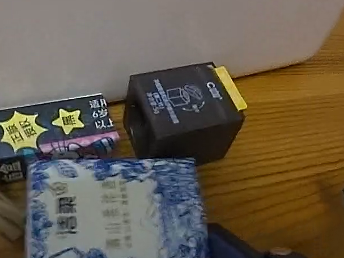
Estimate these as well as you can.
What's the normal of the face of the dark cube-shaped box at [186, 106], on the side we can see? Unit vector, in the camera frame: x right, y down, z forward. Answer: x=0.21, y=-0.55, z=-0.81
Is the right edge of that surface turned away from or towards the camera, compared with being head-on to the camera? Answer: Away from the camera.
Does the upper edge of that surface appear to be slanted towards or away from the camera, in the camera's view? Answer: Away from the camera.
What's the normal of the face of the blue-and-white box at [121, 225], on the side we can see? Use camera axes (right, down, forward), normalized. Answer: x=0.12, y=-0.54, z=-0.84
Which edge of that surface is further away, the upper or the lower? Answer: The upper edge.
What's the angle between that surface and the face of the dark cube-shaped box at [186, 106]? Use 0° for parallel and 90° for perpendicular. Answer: 5 degrees.
